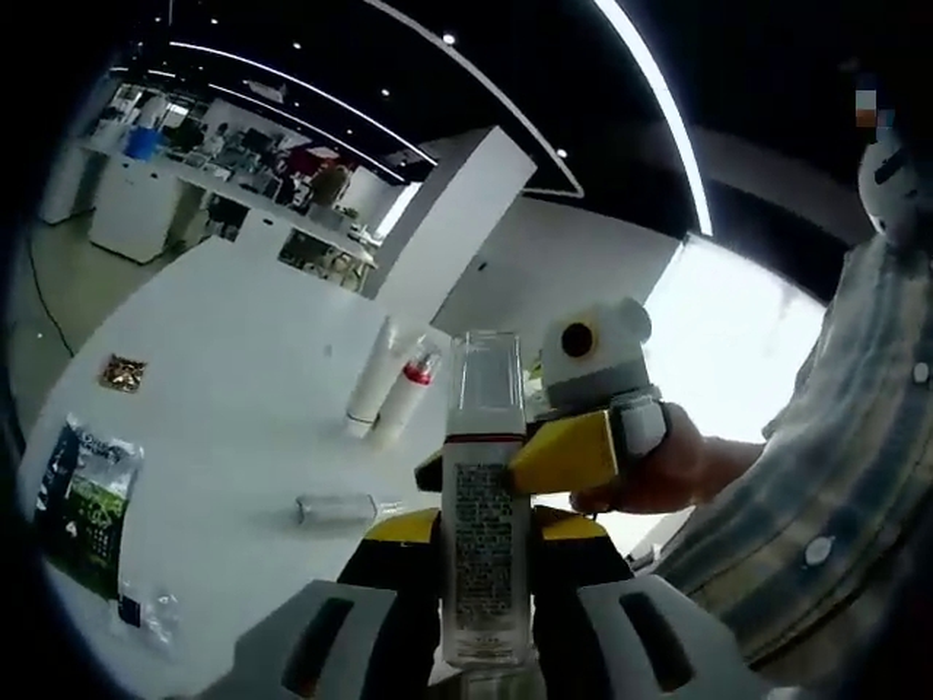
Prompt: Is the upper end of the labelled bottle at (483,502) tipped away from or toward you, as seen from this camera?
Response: Away from me.

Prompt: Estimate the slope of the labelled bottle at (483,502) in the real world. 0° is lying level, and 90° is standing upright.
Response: 33°.

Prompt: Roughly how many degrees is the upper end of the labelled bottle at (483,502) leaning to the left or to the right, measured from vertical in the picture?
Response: 0°.

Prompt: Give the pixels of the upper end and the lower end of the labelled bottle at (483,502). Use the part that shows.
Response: (483,331) and (482,668)

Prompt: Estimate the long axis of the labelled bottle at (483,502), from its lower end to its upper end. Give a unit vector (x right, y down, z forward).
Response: (0.03, -0.78, 0.62)

